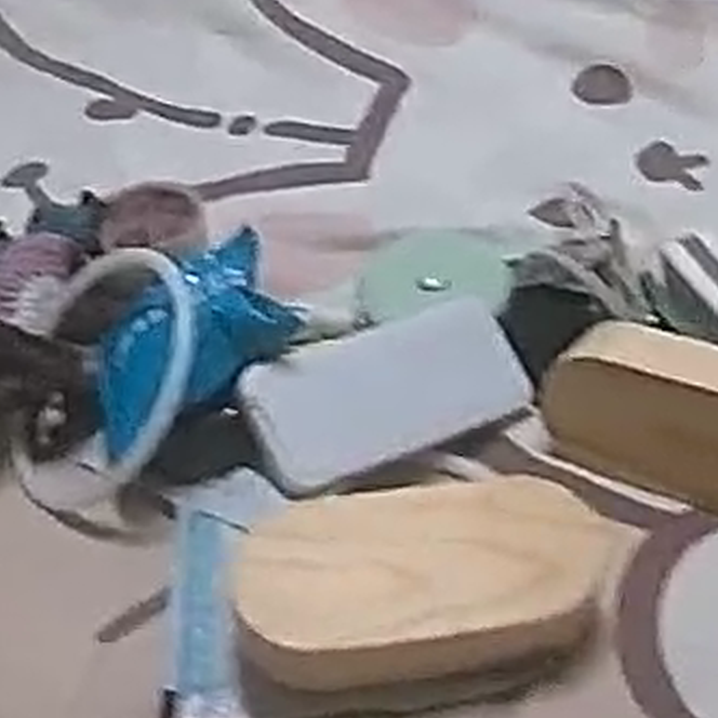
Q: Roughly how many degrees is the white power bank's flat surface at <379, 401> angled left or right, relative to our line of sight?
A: 20° right
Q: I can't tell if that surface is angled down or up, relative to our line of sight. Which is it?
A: Up
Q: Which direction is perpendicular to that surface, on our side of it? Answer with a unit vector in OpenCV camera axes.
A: [0.31, -0.41, -0.86]
